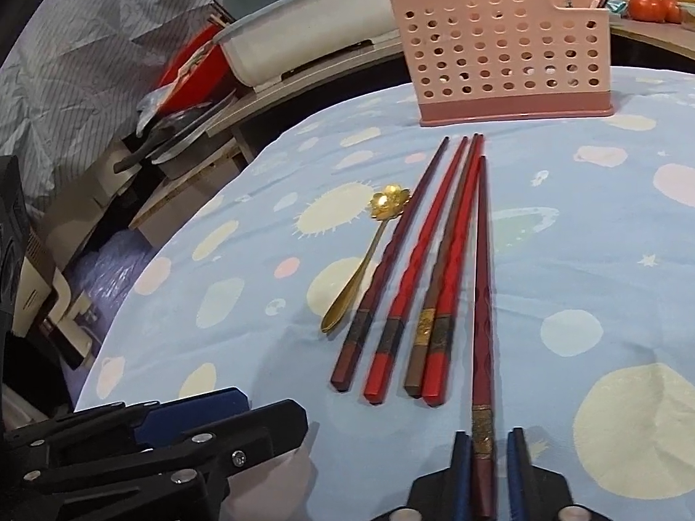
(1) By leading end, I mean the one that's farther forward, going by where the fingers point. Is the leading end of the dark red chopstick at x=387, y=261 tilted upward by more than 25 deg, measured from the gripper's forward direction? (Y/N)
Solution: Y
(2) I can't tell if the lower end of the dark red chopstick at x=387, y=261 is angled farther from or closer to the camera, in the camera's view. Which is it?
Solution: Closer to the camera
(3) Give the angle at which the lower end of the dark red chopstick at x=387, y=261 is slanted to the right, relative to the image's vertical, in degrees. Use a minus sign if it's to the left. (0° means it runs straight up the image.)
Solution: -24
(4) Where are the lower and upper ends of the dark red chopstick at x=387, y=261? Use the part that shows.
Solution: x=337, y=390 and x=448, y=137
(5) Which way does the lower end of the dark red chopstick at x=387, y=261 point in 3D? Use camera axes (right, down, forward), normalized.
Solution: (-0.35, 0.66, -0.67)
